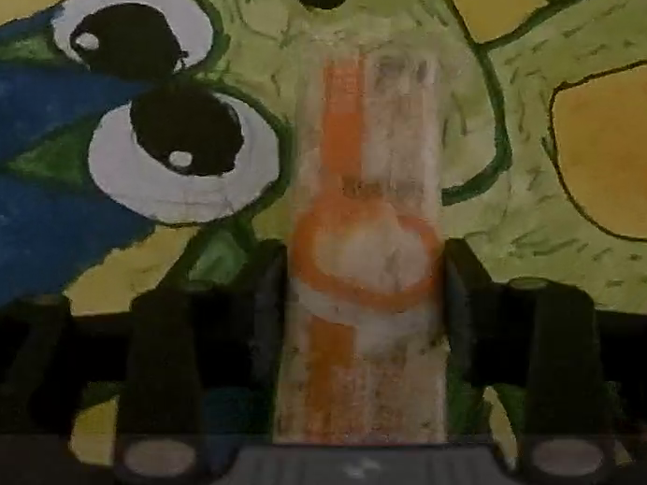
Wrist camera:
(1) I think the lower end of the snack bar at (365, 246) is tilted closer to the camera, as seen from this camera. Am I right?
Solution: Yes.
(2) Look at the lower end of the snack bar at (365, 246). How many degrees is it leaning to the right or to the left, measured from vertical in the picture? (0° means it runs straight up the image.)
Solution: 4° to the left.
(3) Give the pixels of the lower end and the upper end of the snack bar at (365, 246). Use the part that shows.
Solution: (351, 448) and (379, 42)
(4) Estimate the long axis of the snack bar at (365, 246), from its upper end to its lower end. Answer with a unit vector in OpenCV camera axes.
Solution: [-0.09, 0.95, -0.29]
